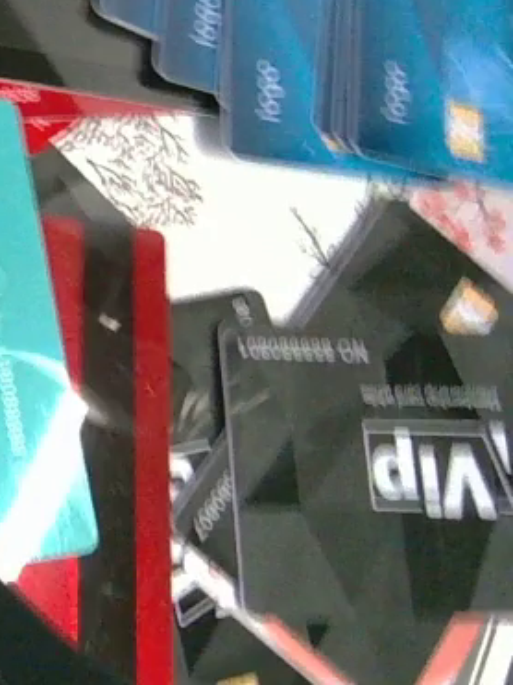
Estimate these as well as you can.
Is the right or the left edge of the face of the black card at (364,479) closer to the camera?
Left

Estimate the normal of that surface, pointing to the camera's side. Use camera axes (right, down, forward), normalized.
[0.61, -0.06, -0.79]

